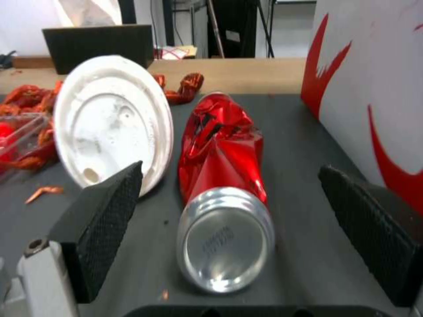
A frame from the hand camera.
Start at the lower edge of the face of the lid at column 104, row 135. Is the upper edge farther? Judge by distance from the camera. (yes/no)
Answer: No.
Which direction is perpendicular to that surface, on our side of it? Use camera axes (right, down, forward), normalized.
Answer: [0.10, 0.27, -0.96]
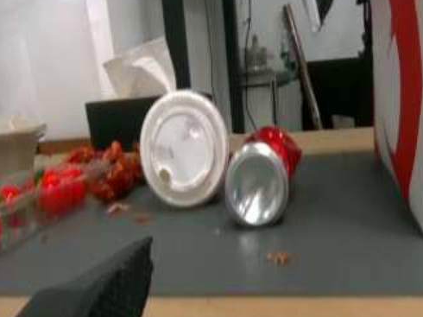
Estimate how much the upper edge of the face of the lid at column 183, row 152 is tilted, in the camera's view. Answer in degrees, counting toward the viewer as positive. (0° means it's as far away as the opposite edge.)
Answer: -5
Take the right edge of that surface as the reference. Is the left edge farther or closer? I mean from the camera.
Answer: Farther.
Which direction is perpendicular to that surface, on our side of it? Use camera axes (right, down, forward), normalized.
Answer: [-0.12, -0.07, -0.99]
